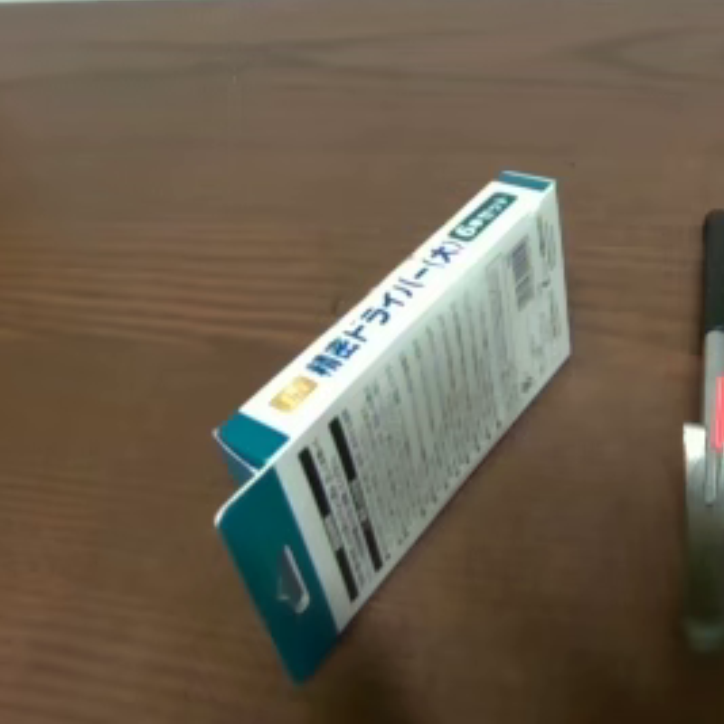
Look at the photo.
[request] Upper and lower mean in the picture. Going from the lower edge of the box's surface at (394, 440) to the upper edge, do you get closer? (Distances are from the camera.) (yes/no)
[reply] yes
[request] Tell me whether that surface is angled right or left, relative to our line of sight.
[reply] right
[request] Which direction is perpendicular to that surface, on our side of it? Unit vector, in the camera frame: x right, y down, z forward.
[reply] x=0.74, y=0.33, z=-0.58
